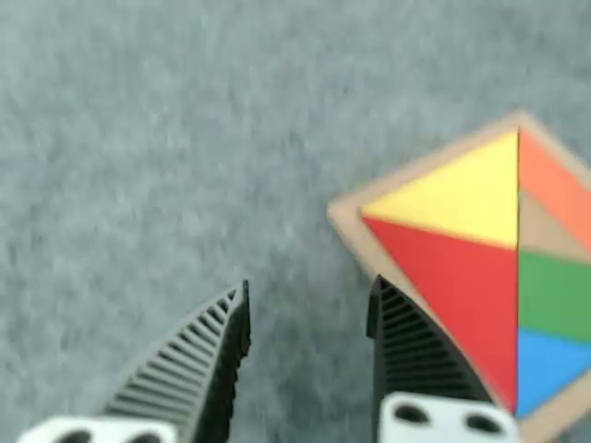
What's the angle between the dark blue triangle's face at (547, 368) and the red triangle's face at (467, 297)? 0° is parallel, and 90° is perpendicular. 1°
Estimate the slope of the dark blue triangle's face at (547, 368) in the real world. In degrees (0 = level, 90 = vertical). 1°
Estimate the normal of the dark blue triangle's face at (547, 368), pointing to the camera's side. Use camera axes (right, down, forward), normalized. (0.05, -0.38, -0.92)
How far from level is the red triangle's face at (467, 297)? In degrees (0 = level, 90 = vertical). 2°
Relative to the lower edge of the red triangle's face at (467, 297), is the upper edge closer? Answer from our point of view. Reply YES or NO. NO
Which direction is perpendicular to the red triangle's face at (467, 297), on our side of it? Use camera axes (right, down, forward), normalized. (0.02, -0.38, -0.92)
